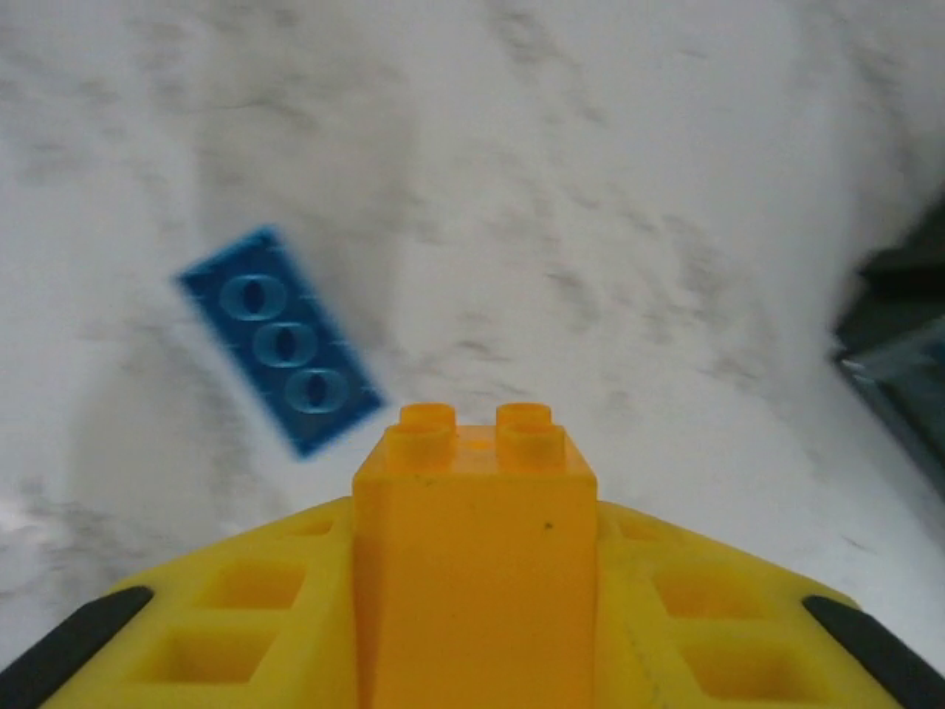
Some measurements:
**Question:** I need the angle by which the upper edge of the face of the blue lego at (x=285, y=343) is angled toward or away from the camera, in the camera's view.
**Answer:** 1 deg away

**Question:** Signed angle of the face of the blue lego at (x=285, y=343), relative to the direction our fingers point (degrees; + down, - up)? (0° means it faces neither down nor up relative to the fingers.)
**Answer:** -30

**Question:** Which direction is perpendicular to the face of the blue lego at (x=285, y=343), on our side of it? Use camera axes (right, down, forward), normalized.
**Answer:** [0.29, 0.01, -0.96]

